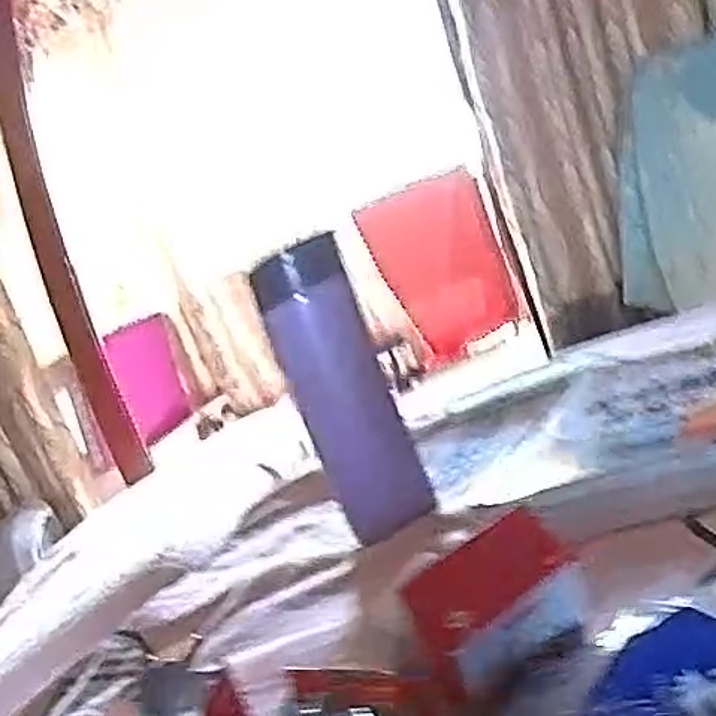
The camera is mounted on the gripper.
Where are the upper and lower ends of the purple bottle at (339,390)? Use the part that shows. (285,249) and (401,529)
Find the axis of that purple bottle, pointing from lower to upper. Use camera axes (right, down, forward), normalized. x=-0.42, y=-0.90, z=-0.09
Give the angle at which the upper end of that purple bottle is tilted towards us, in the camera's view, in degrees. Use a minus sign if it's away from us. 7
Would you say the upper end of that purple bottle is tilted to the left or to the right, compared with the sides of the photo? left
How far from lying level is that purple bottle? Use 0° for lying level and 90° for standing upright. 87°
